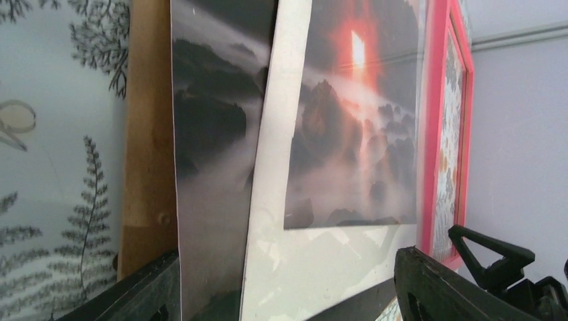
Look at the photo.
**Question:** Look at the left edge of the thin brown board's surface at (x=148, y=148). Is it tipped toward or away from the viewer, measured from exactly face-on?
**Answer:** Toward the viewer.

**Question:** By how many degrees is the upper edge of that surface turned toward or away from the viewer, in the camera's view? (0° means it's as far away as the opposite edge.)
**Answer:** 1° toward the viewer.

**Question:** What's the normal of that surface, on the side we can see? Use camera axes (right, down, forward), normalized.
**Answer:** x=0.76, y=0.04, z=-0.65

